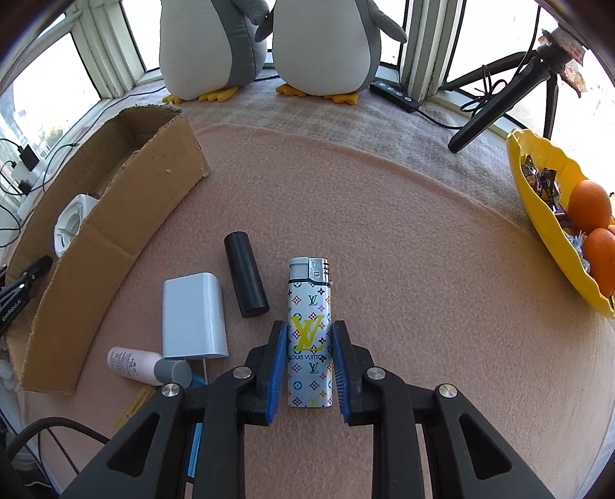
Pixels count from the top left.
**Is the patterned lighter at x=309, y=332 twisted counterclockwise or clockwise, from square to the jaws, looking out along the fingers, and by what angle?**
counterclockwise by 1 deg

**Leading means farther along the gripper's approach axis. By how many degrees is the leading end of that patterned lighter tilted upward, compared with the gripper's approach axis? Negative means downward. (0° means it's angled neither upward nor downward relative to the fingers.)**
59

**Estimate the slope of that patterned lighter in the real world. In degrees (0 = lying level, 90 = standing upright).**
7 deg

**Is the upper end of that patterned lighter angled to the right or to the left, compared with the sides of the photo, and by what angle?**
to the left by 1 deg

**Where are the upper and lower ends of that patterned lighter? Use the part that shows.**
x=308, y=256 and x=310, y=407

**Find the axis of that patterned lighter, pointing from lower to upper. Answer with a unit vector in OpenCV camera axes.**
x=-0.01, y=-0.94, z=0.34

